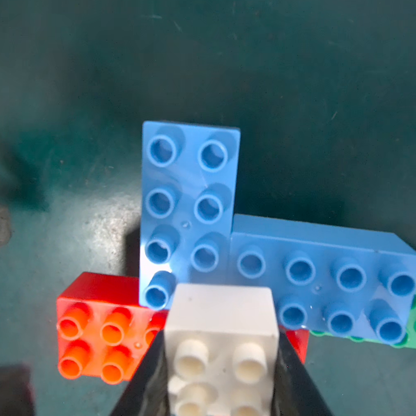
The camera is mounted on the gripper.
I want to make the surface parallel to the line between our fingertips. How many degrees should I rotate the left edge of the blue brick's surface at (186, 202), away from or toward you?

Turn it 4 degrees toward me.

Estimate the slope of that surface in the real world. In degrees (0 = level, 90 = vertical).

3 degrees.

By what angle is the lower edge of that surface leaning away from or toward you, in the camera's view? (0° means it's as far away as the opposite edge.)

13 degrees away from me.

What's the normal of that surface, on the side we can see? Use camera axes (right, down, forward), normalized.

(-0.07, 0.25, -0.97)

